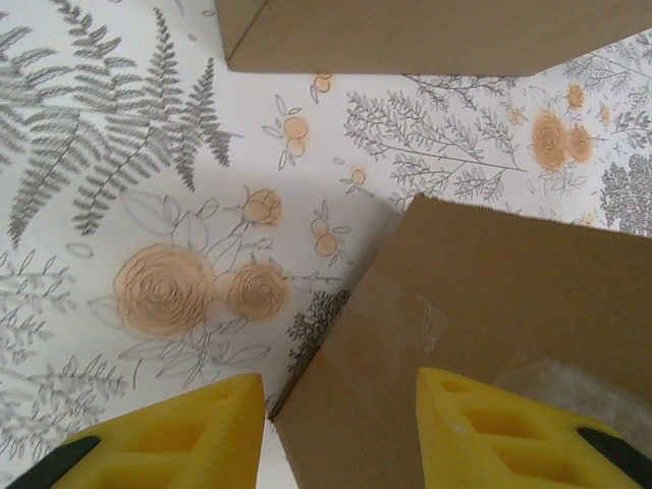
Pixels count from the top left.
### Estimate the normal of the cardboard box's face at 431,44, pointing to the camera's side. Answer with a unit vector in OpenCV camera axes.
(0.16, 0.98, 0.11)

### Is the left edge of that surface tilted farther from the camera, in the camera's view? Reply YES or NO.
NO

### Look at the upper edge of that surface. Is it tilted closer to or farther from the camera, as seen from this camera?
closer to the camera

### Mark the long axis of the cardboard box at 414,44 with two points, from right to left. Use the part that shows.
645,42 and 220,45

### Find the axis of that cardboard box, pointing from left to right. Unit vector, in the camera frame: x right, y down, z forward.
(0.92, -0.19, 0.35)

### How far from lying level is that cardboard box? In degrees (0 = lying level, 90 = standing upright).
7°

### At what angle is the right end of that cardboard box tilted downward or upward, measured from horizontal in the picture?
0°

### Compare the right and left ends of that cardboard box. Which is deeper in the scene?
the right end

